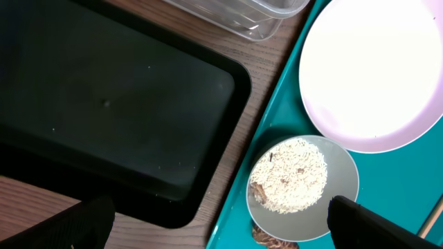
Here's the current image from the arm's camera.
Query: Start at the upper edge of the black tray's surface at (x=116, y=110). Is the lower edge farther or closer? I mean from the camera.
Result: Farther
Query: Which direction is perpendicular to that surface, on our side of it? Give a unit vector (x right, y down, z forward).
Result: (0.08, 0.20, -0.98)
